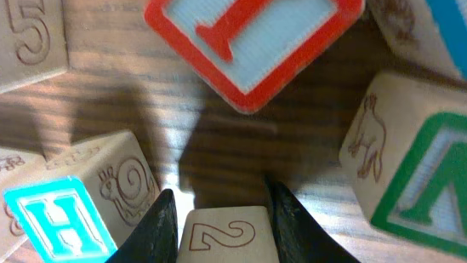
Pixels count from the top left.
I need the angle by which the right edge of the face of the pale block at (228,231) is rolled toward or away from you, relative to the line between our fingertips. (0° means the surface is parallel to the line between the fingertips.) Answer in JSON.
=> {"direction": "toward", "degrees": 4}
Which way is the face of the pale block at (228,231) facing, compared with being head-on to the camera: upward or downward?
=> Up.
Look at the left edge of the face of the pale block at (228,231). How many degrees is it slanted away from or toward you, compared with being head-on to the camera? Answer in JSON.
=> {"direction": "away", "degrees": 4}
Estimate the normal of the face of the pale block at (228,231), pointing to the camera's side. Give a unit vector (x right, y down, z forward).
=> [-0.05, -0.92, -0.38]
